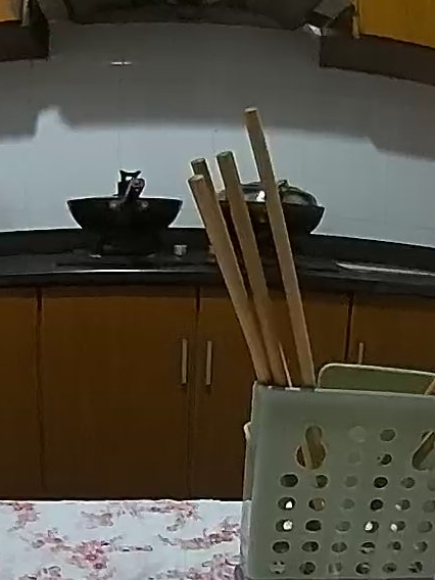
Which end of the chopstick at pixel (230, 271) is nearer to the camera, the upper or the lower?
Upper.
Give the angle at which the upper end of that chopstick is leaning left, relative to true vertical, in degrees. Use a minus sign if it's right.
20
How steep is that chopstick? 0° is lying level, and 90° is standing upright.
61°.
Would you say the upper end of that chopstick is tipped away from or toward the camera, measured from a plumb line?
Toward.
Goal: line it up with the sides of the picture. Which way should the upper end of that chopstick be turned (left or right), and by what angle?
Turn it 18° right.
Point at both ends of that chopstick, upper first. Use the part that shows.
(192, 160) and (266, 383)
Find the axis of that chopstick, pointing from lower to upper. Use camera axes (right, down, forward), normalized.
[-0.29, -0.85, -0.44]
